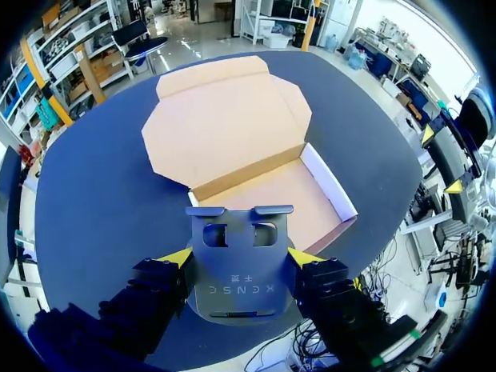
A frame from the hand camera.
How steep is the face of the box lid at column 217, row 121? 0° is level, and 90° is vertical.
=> 25 degrees.
